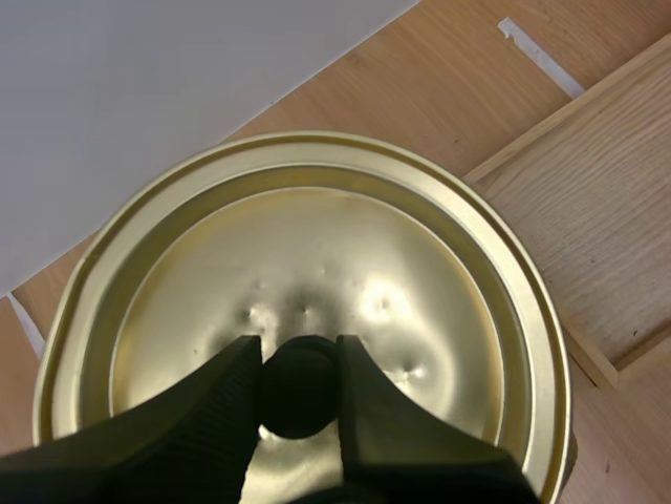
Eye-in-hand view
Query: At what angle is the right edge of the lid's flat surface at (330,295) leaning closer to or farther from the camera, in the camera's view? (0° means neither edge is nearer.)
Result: closer by 5 deg
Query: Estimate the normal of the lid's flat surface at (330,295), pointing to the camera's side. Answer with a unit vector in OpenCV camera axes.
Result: x=-0.07, y=-0.12, z=-0.99
